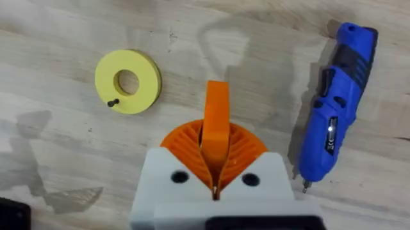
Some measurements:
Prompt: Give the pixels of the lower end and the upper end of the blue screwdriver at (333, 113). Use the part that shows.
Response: (304, 192) and (365, 24)

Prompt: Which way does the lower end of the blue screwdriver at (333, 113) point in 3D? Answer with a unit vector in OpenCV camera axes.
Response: x=-0.22, y=0.94, z=0.25

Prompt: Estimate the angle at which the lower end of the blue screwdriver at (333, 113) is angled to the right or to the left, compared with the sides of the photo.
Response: Left by 20 degrees

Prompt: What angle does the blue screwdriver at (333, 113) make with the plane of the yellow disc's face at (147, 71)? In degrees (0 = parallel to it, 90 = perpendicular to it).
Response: 4 degrees

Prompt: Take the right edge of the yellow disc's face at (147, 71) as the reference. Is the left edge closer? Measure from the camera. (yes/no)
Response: No

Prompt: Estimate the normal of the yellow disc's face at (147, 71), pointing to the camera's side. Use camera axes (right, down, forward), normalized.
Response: x=-0.09, y=0.30, z=-0.95

